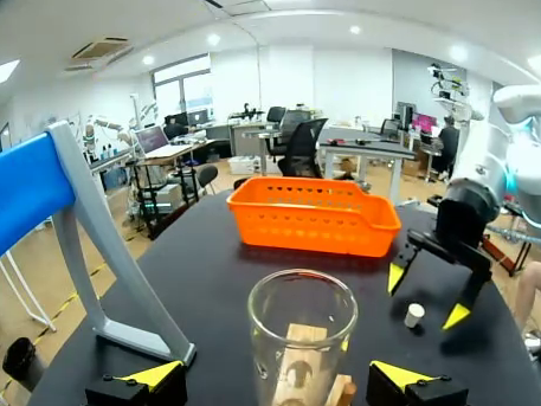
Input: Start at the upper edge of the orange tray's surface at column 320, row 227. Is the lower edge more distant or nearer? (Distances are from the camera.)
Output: More distant.
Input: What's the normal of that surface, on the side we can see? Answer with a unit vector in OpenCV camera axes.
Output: (-0.23, 0.51, -0.83)
